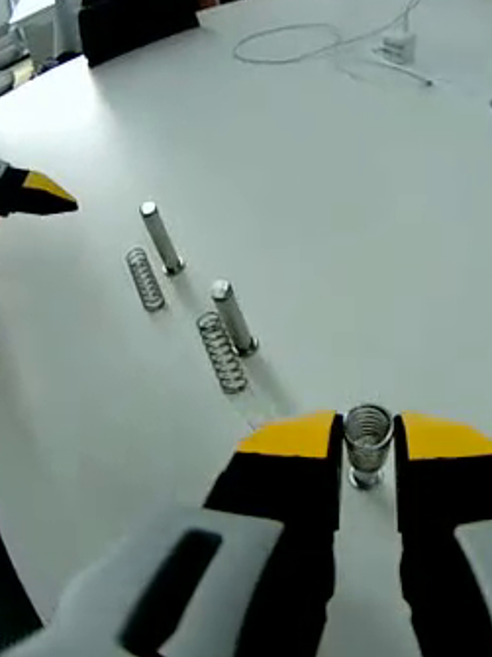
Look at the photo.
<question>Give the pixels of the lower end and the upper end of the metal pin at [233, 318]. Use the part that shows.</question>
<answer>[250, 354] and [216, 281]</answer>
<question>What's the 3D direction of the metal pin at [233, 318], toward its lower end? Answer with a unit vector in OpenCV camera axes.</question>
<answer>x=0.23, y=0.52, z=0.82</answer>
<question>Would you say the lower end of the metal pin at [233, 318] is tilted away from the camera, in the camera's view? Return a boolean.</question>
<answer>true</answer>
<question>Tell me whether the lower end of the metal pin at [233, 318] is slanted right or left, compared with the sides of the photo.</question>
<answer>right</answer>
